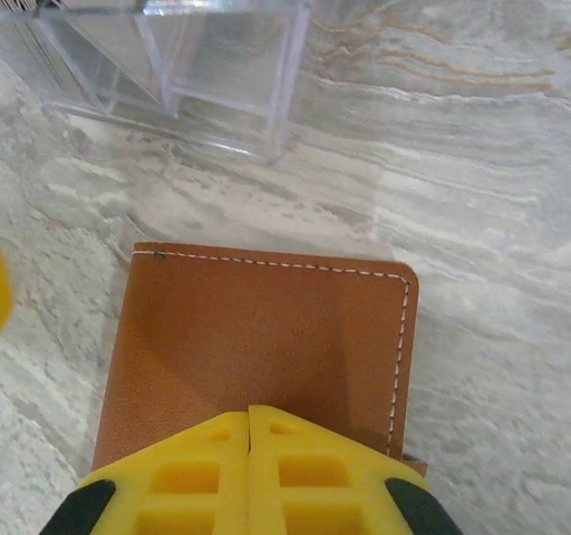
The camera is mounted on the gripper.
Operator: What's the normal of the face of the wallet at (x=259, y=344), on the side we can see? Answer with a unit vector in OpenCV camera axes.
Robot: (-0.19, -0.12, -0.97)
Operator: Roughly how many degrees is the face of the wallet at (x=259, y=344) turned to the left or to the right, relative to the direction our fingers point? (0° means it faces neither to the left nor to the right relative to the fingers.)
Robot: to the left by 18°
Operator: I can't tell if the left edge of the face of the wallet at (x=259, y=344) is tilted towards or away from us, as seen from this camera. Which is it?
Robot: away from us
